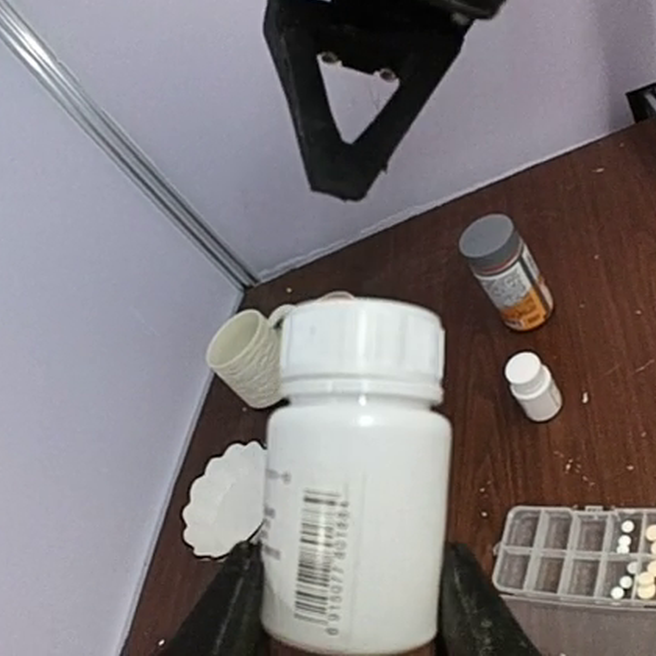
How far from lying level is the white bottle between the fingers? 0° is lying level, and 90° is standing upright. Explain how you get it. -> Ends: upper (366, 299); lower (346, 654)
Axis, lower to upper (right, down, forward): (0.07, -0.96, 0.26)
Up: (-0.58, -0.61, -0.54)
Result: 24°
